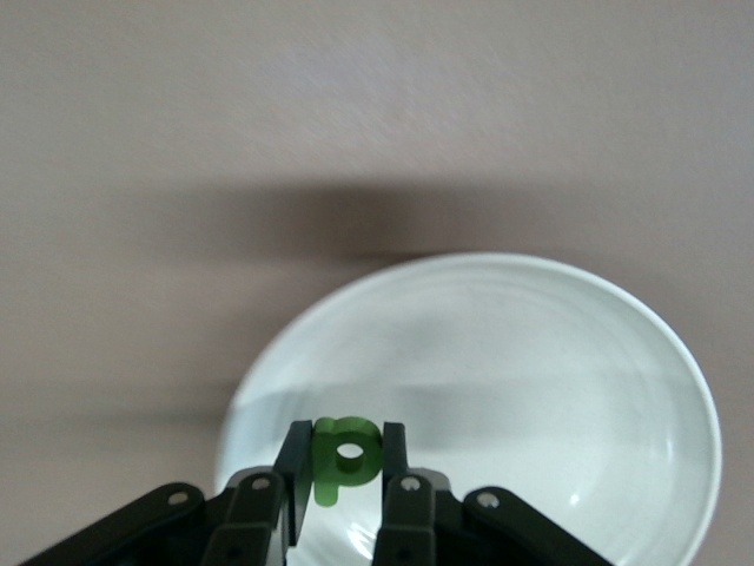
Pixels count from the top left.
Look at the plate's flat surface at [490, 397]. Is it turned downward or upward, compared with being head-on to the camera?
Down
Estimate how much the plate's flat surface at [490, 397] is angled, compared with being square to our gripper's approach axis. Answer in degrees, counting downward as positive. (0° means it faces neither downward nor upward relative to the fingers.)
9
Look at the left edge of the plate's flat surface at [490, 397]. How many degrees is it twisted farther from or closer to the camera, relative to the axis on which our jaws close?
0°
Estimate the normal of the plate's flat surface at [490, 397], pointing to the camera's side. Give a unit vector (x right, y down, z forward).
x=0.00, y=0.27, z=-0.96
